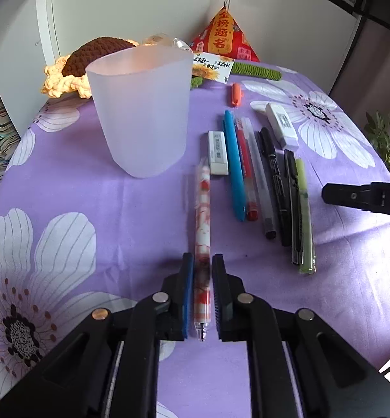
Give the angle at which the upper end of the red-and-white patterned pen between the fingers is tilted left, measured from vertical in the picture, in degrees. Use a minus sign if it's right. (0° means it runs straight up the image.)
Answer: -1
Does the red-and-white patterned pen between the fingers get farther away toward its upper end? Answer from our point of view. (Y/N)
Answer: Y
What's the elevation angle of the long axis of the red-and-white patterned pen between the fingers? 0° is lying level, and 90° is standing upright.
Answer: 4°
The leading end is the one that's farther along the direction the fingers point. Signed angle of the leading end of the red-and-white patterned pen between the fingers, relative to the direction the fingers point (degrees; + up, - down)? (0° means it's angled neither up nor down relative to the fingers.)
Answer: 42
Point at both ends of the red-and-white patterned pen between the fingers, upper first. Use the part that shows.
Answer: (203,158) and (201,340)
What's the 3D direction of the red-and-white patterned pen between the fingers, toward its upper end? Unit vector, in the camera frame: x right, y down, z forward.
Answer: [0.03, -0.84, 0.55]
